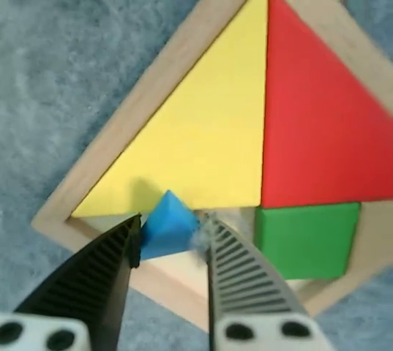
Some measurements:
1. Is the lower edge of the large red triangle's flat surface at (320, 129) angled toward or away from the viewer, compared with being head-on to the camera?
away
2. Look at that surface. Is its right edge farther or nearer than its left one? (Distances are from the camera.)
farther
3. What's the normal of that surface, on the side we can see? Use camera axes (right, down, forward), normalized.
(0.08, 0.46, -0.89)
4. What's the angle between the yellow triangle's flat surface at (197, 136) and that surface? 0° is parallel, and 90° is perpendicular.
1 deg
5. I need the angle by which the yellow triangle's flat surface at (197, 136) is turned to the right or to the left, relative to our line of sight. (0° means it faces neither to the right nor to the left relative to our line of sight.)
right by 4 deg
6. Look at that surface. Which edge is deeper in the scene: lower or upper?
lower
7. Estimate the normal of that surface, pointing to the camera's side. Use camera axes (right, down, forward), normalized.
(0.07, 0.46, -0.88)
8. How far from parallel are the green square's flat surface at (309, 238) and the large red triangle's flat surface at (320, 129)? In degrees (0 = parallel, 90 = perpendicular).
1 deg
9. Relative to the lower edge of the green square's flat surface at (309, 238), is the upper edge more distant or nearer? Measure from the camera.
nearer
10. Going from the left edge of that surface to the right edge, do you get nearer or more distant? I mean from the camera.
more distant
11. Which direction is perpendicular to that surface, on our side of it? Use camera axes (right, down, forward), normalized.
(0.09, 0.45, -0.89)
